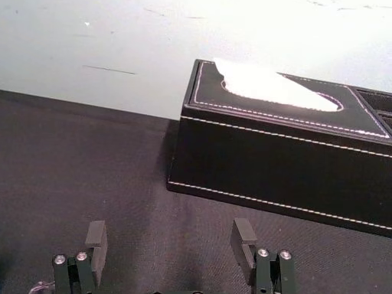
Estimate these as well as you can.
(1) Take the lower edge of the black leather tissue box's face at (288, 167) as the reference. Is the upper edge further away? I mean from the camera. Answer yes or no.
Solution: No.
